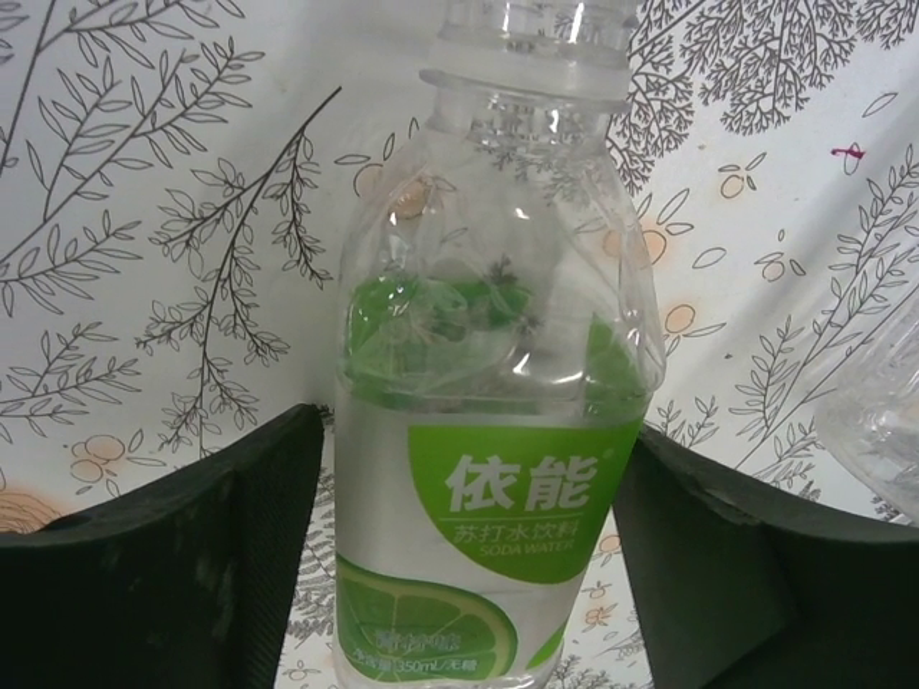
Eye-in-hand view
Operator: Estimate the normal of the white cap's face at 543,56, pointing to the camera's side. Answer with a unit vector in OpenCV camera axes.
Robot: [0.13, 0.51, -0.85]
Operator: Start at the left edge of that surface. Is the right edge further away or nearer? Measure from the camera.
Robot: Further away.
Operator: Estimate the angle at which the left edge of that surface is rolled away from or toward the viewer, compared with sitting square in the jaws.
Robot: 8° toward.
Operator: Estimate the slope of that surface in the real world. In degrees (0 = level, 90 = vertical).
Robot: 0°.
